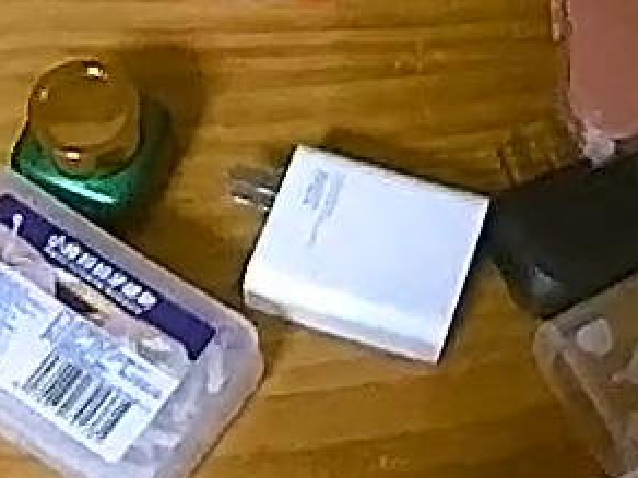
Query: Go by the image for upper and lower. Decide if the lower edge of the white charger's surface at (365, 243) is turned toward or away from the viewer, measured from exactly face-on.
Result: toward the viewer
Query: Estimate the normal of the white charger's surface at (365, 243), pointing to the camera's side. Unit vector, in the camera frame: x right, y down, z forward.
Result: x=0.03, y=-0.36, z=-0.93
